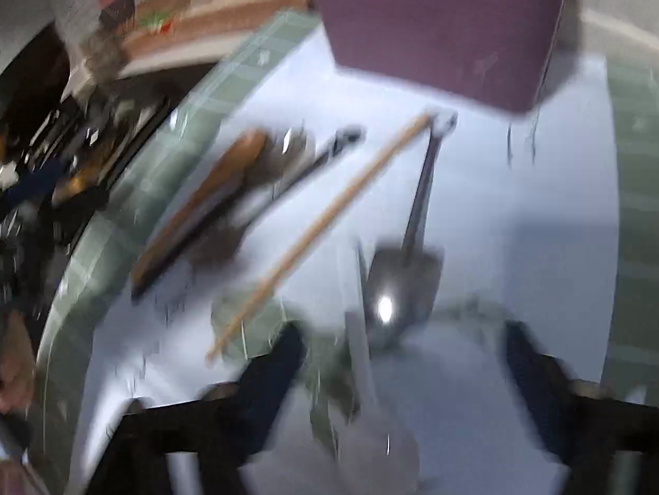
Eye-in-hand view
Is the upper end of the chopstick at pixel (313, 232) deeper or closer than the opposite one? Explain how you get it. Ends: upper (431, 112); lower (207, 361)
Axis, lower to upper (right, down, forward): (0.65, -0.74, 0.17)
Result: Deeper
